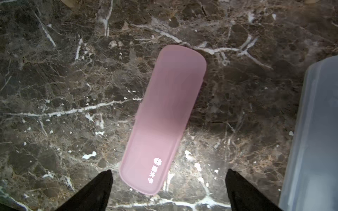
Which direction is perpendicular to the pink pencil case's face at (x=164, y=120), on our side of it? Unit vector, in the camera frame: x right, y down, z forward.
[-0.15, -0.03, -0.99]

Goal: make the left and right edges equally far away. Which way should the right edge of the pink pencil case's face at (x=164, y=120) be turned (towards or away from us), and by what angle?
Turn it away from us by 11 degrees

